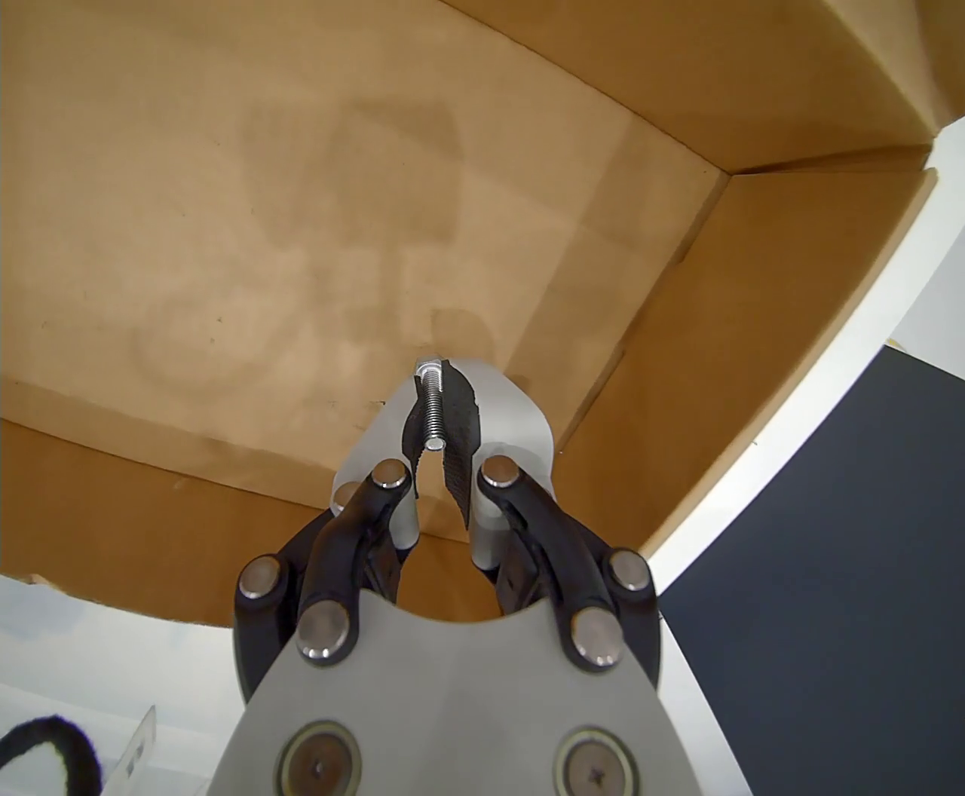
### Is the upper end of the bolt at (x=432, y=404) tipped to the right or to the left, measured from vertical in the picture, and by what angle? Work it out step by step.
Ends: upper (x=430, y=358); lower (x=435, y=450)
Result: left by 3 degrees

